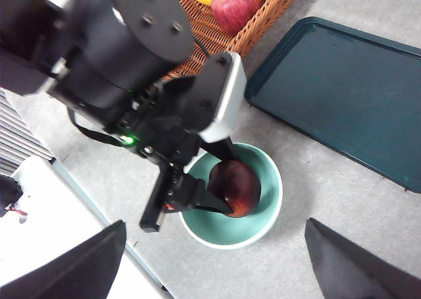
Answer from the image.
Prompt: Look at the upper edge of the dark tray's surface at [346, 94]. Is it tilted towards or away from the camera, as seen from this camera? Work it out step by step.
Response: Normal (right, down, forward): x=-0.37, y=-0.41, z=-0.83
Result: Away

